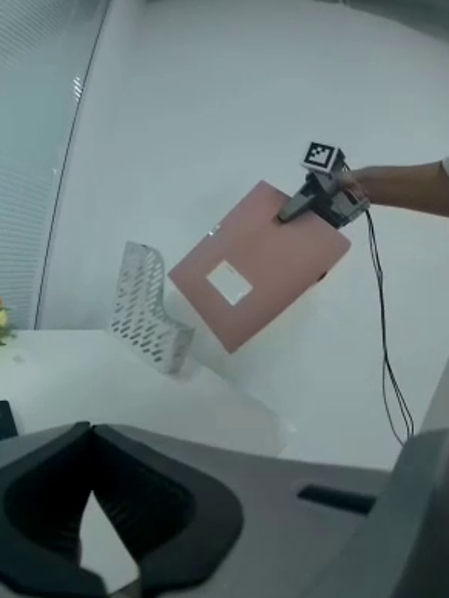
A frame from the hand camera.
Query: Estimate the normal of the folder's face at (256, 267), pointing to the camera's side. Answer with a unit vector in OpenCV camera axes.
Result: [-0.23, -0.19, -0.95]
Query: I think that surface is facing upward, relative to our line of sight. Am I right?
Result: Yes
